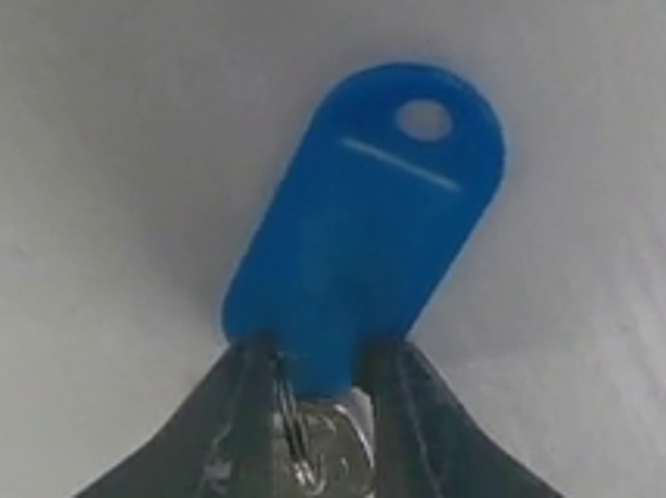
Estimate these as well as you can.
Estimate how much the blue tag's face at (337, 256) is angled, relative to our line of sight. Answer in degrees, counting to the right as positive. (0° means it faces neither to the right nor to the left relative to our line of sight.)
-12
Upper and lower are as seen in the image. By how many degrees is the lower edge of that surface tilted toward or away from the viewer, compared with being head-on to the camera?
Away by 36 degrees
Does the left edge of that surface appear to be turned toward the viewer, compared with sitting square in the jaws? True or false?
False
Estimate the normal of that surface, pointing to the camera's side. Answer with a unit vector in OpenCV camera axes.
x=-0.17, y=0.57, z=-0.80
